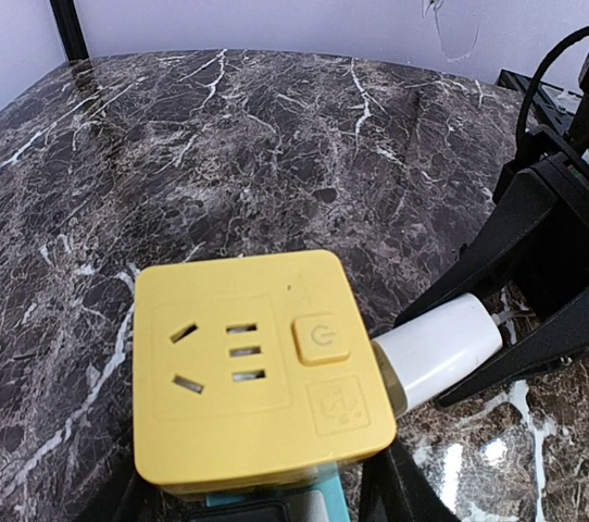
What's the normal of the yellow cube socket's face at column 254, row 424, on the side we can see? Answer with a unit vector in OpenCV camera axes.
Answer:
(0.12, -0.64, -0.76)
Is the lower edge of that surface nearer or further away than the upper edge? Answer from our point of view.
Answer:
nearer
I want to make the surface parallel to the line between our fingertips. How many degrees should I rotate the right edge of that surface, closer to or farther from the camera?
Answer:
turn it closer to the camera by 1°
